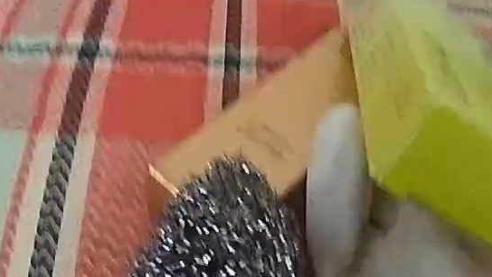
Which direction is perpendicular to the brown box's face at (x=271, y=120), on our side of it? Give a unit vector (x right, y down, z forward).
x=0.05, y=-0.66, z=-0.75
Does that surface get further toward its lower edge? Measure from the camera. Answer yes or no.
no
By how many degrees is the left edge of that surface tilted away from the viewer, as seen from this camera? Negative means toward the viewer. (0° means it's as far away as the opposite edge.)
-6
